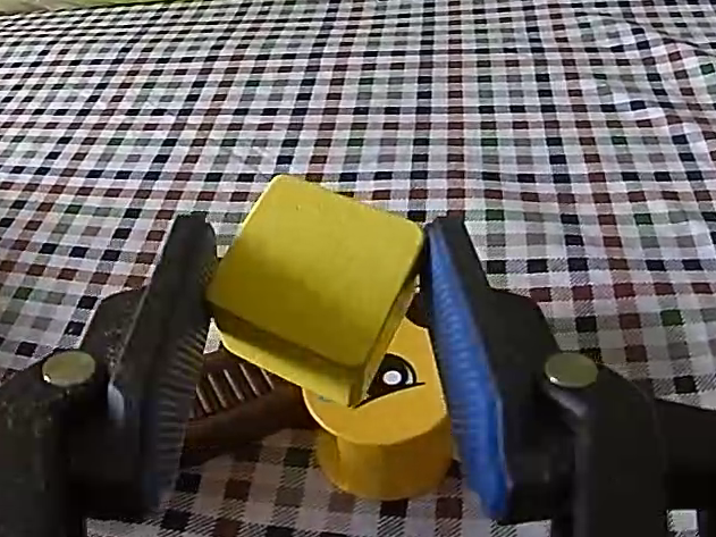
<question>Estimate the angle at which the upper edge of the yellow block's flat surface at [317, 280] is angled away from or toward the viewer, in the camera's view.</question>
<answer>20 deg away from the viewer</answer>
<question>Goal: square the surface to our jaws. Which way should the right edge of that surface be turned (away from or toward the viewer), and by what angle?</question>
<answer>turn it 1 deg toward the viewer</answer>
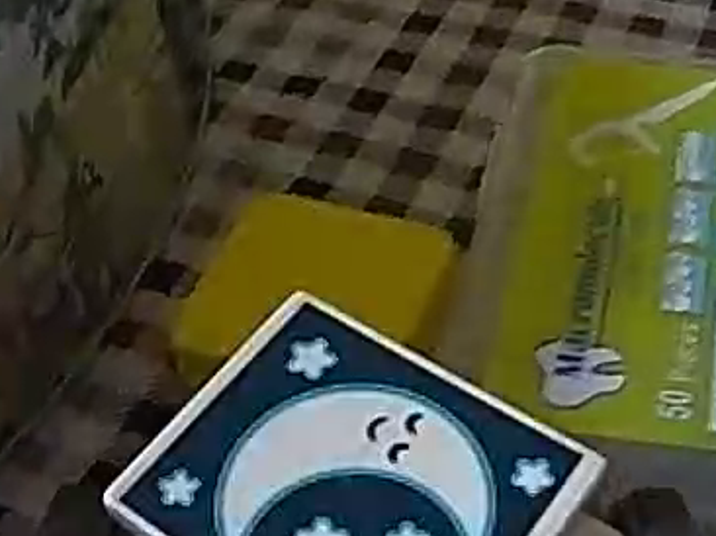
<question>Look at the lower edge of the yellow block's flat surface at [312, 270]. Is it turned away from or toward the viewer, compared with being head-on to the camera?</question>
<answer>toward the viewer</answer>
